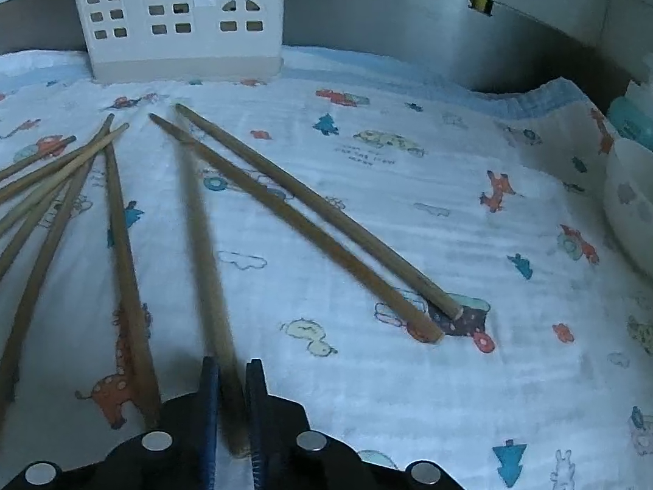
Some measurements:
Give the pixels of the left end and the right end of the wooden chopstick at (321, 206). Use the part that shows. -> (174, 107) and (458, 318)
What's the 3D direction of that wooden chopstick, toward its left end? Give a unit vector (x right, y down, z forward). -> [-0.71, -0.58, 0.41]
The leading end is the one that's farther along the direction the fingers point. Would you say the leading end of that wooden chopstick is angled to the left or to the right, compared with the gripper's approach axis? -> Left.
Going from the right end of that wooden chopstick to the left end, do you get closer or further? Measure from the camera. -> Further.
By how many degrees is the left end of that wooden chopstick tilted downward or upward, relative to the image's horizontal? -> 37 degrees up.
